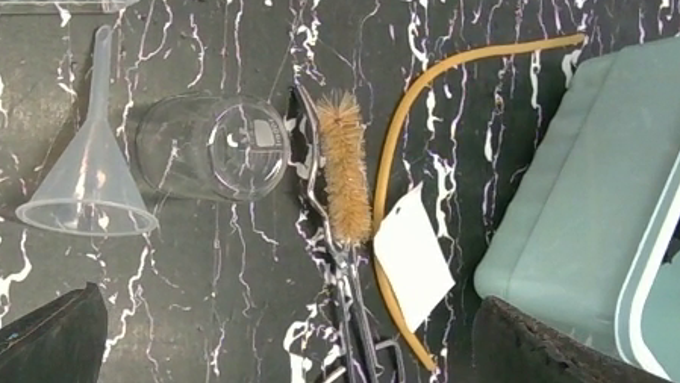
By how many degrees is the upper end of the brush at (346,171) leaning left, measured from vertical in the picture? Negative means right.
5
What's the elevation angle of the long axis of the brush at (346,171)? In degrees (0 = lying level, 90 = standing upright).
8 degrees.
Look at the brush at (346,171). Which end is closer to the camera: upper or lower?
Upper.
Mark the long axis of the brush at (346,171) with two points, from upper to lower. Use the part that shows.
(339,93) and (352,247)
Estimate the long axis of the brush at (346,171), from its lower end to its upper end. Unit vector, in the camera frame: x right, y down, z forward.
x=-0.09, y=-0.94, z=-0.32
